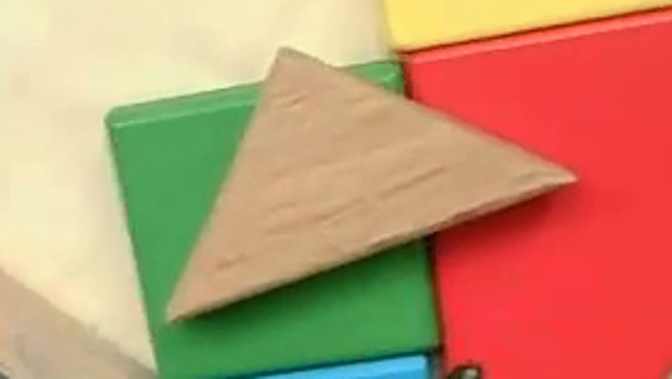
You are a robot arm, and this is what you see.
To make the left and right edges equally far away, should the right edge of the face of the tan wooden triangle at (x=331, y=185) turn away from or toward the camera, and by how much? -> Turn it 2 degrees toward the camera
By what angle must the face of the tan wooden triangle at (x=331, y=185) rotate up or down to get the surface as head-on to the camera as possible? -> Turn it 11 degrees up
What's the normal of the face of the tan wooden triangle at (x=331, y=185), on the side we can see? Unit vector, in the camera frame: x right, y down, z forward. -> [0.04, 0.19, -0.98]
